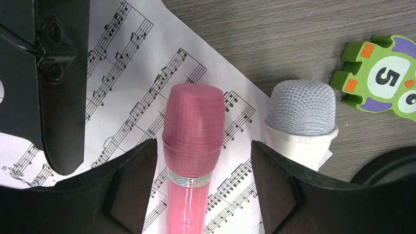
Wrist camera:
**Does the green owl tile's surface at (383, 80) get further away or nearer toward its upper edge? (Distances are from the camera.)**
nearer

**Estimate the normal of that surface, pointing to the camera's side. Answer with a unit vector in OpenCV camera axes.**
(-0.02, 0.27, -0.96)

